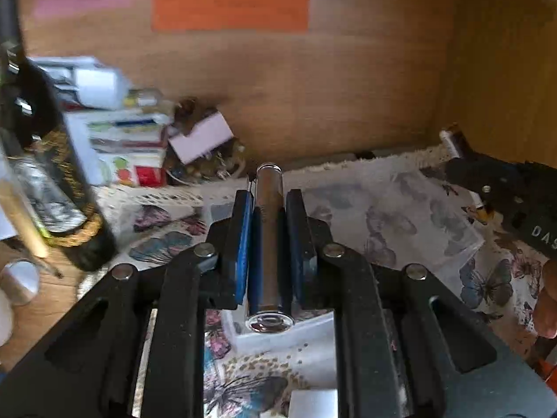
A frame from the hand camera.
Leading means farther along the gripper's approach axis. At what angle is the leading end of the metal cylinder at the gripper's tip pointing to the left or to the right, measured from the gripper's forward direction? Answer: 0 degrees
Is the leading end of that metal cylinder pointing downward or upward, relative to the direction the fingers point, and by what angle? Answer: Up by 11 degrees
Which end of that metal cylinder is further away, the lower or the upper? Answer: Upper
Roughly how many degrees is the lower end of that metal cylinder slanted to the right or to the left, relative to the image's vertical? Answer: 0 degrees
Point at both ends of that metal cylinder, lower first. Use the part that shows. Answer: (x=271, y=333) and (x=270, y=163)
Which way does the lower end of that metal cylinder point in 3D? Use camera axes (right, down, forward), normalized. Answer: [0.03, 0.68, -0.73]
